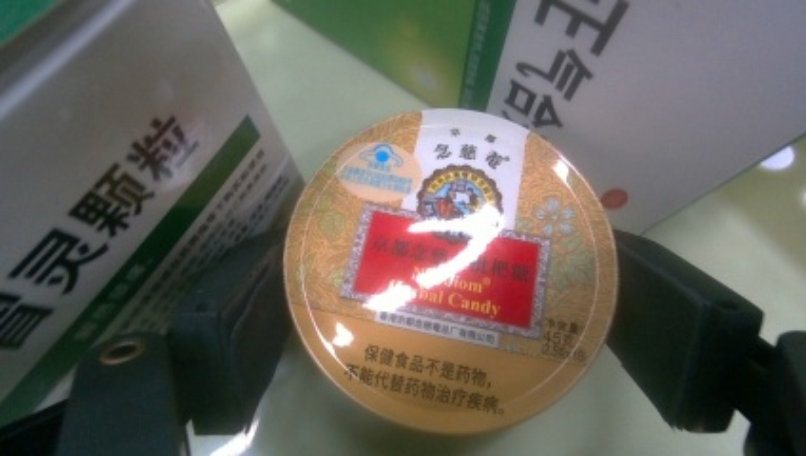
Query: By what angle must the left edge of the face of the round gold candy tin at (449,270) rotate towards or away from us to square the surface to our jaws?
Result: turn it 1° towards us
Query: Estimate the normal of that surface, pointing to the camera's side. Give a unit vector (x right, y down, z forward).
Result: x=-0.02, y=-0.23, z=-0.97
